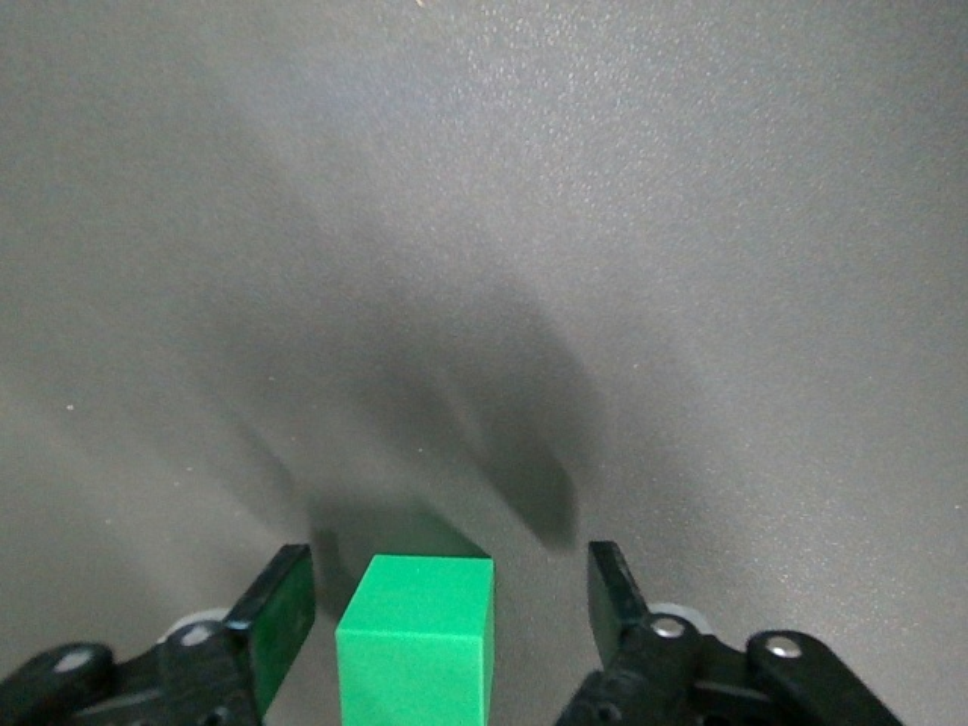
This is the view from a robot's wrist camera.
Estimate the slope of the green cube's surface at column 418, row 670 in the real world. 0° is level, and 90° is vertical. 3 degrees
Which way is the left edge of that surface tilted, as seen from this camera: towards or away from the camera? away
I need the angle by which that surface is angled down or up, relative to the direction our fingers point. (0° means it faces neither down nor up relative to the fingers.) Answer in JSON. {"direction": "down", "degrees": 4}
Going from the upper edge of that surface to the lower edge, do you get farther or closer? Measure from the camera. farther
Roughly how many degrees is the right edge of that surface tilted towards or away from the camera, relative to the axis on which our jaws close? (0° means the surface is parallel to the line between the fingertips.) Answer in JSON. {"direction": "towards", "degrees": 4}
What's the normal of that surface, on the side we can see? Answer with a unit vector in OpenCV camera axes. x=-0.09, y=0.15, z=-0.99
